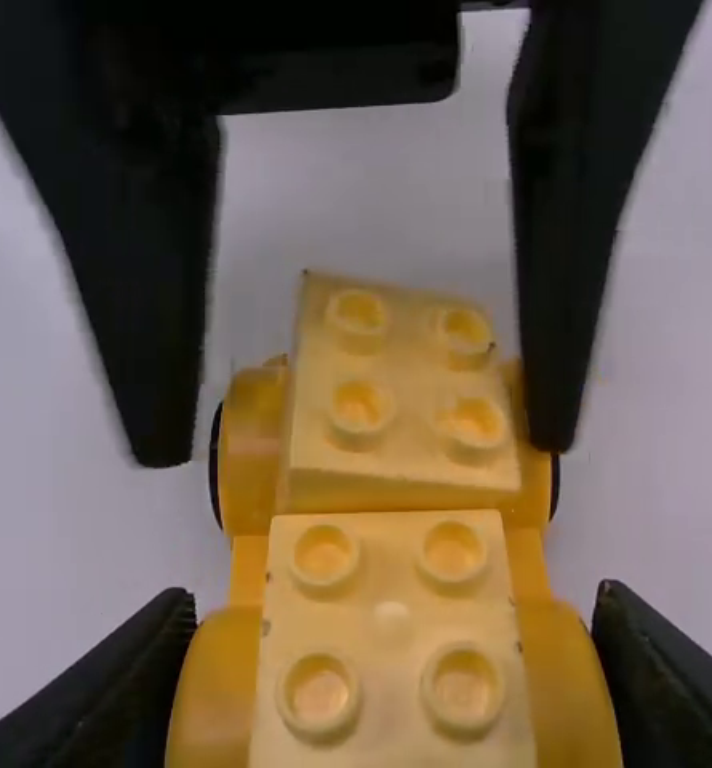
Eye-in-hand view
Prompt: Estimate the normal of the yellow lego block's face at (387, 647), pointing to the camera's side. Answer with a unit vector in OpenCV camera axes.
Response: x=-0.02, y=-0.59, z=-0.81

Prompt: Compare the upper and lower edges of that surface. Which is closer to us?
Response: Lower

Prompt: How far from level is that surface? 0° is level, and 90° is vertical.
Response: 5 degrees

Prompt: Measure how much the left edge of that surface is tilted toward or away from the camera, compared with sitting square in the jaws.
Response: 2 degrees toward

